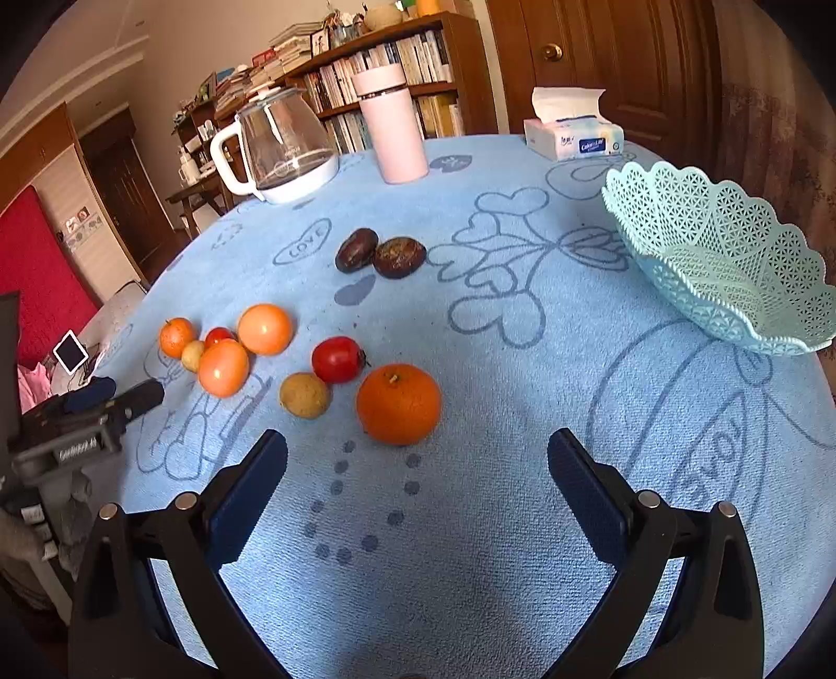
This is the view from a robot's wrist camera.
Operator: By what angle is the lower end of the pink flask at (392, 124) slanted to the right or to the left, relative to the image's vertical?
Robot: 14 degrees right
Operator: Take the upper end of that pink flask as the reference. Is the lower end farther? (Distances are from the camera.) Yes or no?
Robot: yes
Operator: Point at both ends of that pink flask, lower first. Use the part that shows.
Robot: (406, 182) and (376, 67)
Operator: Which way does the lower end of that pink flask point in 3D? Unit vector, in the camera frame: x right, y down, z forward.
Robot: [0.19, 0.65, 0.73]
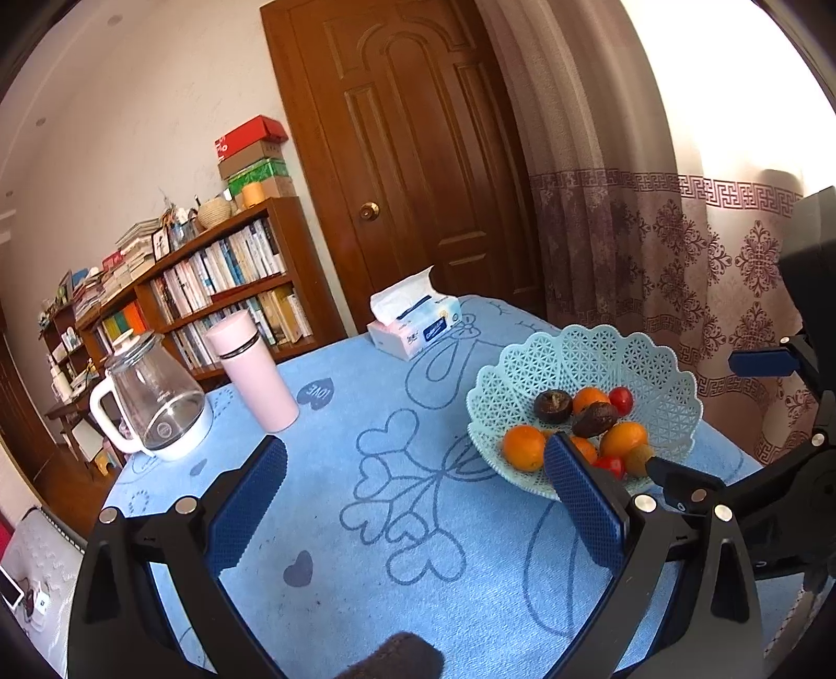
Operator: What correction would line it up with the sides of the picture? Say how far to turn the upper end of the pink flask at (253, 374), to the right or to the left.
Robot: turn it 30 degrees right
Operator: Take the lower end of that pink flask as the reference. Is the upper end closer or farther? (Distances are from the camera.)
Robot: closer
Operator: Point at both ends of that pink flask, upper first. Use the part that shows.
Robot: (224, 318) and (286, 428)
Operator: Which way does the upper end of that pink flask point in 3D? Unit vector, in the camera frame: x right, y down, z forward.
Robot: [-0.26, -0.85, -0.46]
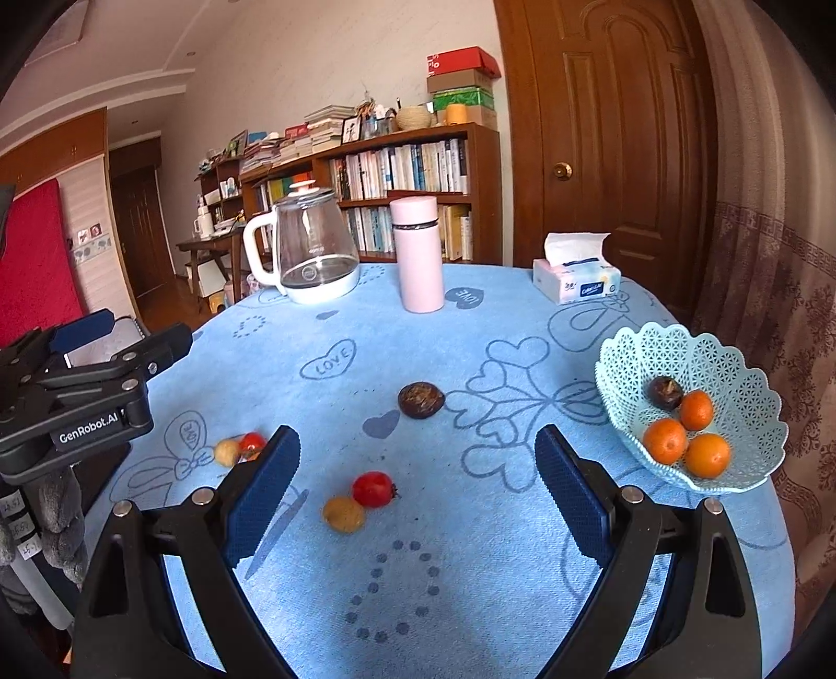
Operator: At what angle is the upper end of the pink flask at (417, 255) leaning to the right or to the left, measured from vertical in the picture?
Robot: 5 degrees left
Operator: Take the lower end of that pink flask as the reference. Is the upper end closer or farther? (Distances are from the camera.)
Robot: closer
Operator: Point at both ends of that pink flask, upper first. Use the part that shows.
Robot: (412, 196) and (422, 313)
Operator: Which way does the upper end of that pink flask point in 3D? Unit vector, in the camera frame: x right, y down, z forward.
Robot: [-0.08, -0.85, -0.52]
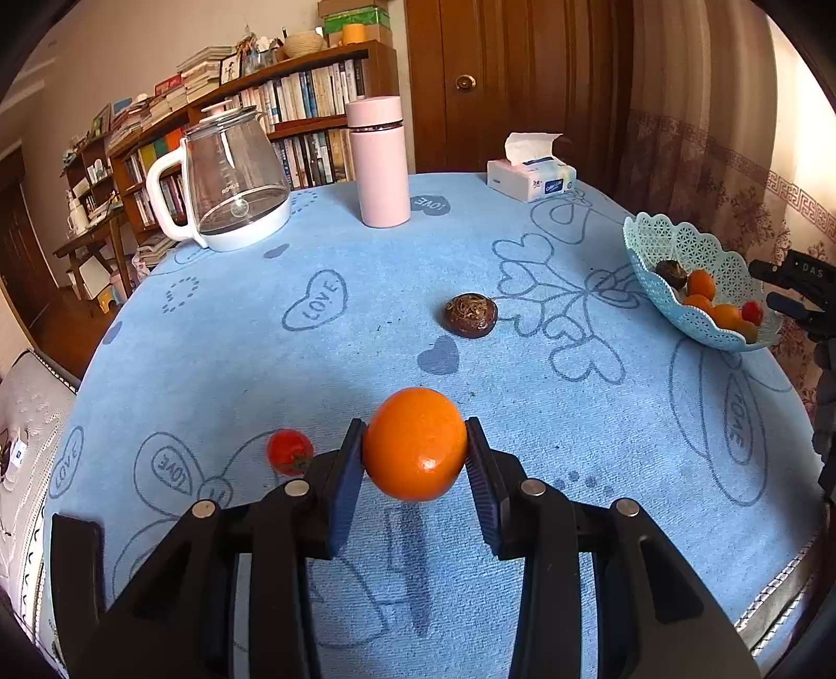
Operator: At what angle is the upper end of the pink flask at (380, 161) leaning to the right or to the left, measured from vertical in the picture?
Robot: 6 degrees left
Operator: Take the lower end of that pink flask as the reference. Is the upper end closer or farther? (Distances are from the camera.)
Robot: closer
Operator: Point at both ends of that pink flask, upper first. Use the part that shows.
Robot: (373, 97) and (387, 227)
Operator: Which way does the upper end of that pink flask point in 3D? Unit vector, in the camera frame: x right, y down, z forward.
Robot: [-0.05, -0.69, -0.73]
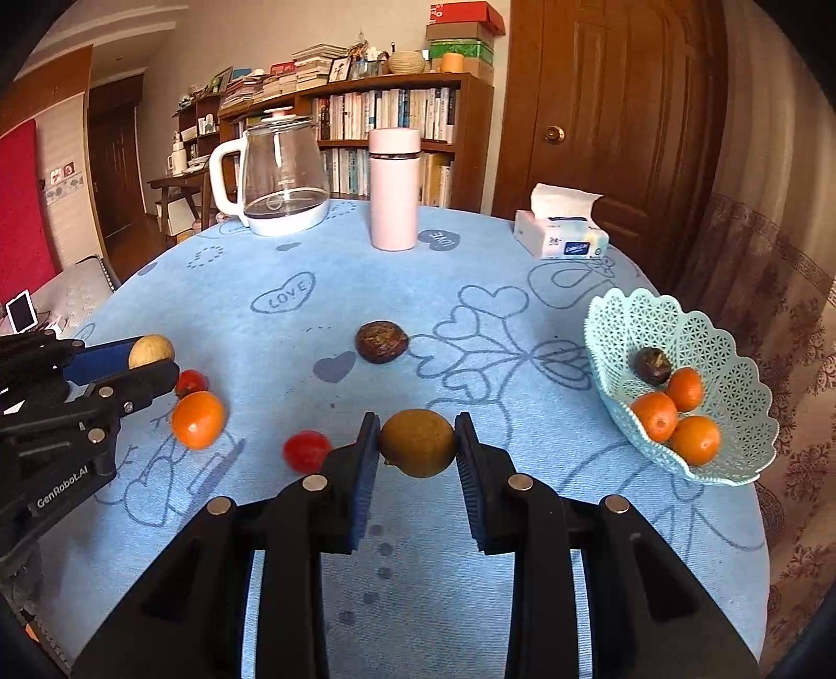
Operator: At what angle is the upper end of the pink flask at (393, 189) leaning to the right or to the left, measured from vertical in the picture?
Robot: 1 degree left
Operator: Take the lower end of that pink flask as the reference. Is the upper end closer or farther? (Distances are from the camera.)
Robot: closer
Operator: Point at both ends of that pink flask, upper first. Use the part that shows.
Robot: (393, 128) and (395, 250)
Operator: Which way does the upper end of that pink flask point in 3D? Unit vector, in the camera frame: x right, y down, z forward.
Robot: [0.01, -0.77, -0.64]
